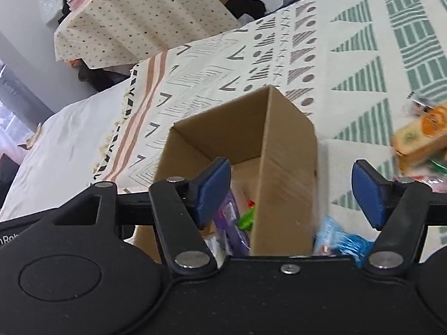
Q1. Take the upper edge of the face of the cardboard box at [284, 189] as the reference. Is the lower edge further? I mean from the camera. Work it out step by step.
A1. Normal (right, down, forward): [0.70, -0.27, -0.67]
Result: Nope

